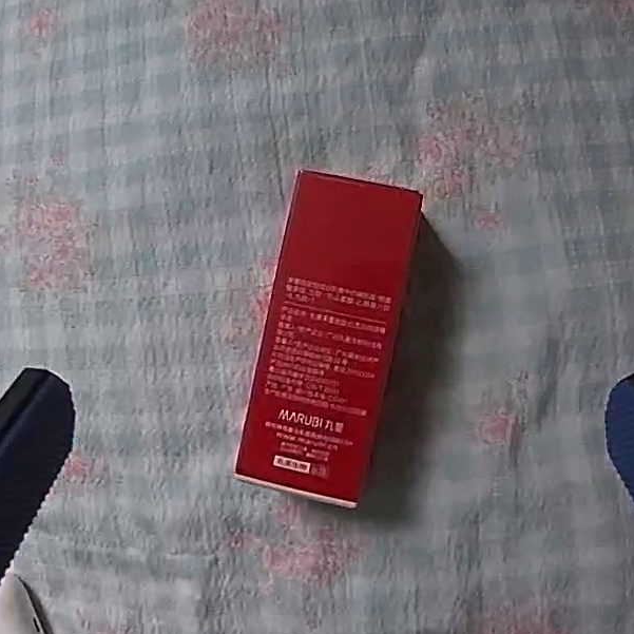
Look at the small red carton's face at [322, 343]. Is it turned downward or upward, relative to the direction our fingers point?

Up.

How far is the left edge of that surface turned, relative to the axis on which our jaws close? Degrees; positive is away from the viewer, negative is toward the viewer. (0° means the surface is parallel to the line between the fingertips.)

6

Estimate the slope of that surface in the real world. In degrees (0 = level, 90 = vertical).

2°.

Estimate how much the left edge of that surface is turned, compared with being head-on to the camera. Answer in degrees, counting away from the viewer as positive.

7

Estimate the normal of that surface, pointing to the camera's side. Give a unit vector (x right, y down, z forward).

[-0.13, -0.02, -0.99]

